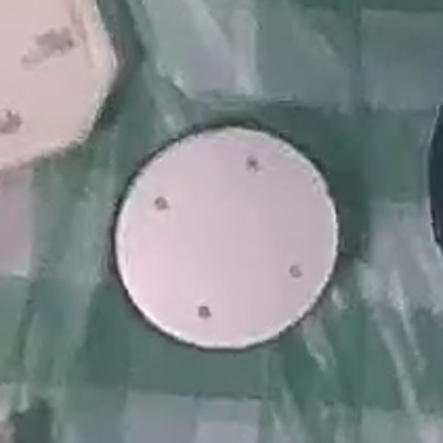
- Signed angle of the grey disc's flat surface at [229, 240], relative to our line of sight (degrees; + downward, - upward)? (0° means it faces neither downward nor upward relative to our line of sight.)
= -1
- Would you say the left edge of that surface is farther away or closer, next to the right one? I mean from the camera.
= Closer
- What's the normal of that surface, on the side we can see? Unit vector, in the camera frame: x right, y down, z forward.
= (0.17, -0.04, -0.98)
